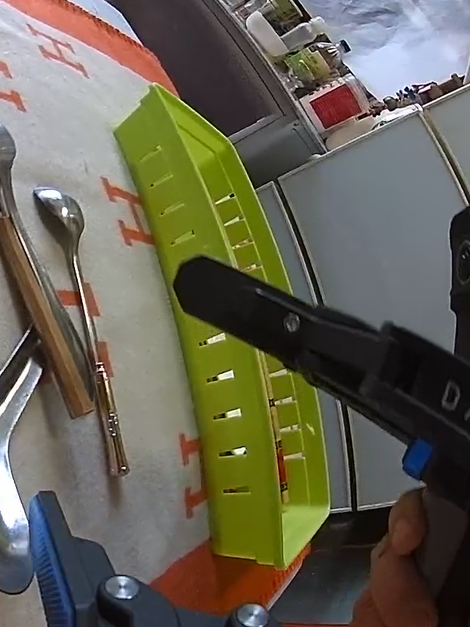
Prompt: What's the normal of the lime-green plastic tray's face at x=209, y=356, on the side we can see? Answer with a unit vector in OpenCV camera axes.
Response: (-0.50, -0.05, -0.87)

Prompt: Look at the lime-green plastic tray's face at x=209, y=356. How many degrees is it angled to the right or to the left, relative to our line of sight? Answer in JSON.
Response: {"direction": "left", "degrees": 33}

